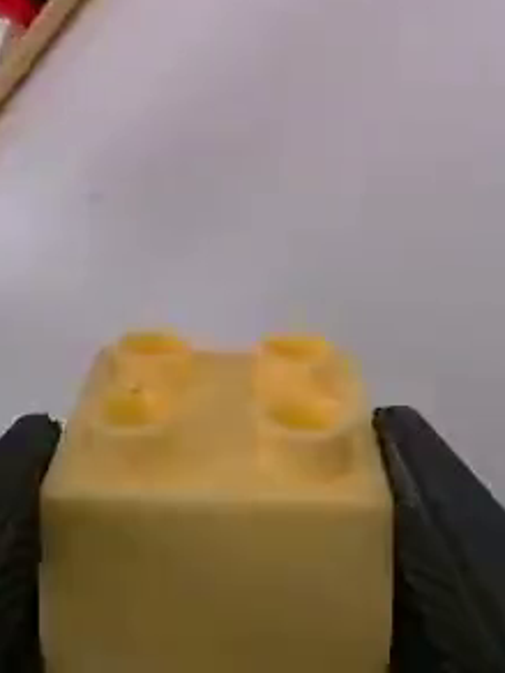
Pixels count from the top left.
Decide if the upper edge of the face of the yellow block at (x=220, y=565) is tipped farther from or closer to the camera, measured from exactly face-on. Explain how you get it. Normal (right, down, forward): [0.02, 0.34, -0.94]
Result: closer to the camera
